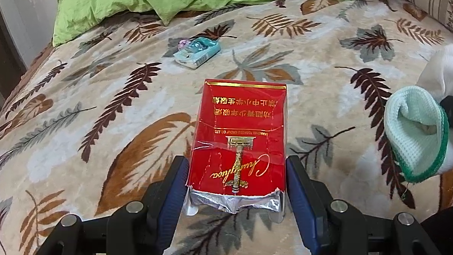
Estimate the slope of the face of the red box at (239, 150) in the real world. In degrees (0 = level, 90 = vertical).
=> 13°.
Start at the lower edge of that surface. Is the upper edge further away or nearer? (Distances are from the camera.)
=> Further away.
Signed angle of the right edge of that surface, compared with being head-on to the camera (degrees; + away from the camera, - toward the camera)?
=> -4
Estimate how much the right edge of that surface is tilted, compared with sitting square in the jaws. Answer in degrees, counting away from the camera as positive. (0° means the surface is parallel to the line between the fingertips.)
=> -5
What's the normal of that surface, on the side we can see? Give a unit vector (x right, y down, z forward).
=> [-0.11, -0.50, -0.86]
